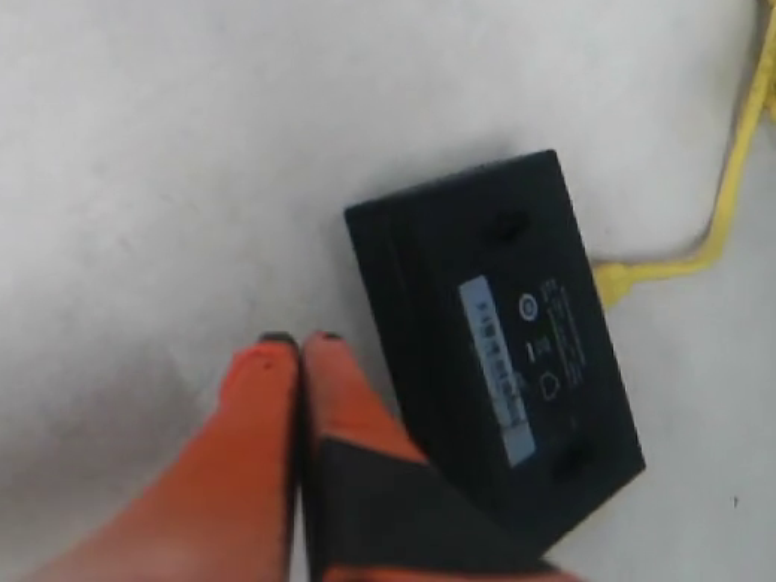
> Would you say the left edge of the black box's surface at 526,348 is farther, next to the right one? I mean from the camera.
No.
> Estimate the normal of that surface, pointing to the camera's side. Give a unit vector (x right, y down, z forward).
x=0.65, y=-0.04, z=-0.76
